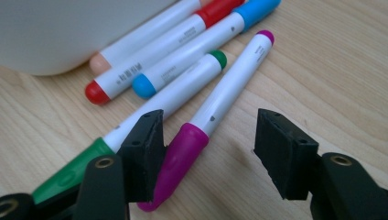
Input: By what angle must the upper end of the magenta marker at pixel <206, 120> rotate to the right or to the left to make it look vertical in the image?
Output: turn it left by 35°
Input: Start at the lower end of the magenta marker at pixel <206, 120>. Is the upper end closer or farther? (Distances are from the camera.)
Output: farther
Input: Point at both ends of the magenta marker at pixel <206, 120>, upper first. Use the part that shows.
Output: <269, 31> and <143, 210>
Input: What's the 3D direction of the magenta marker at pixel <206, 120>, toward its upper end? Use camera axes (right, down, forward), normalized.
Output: (0.56, -0.75, 0.34)
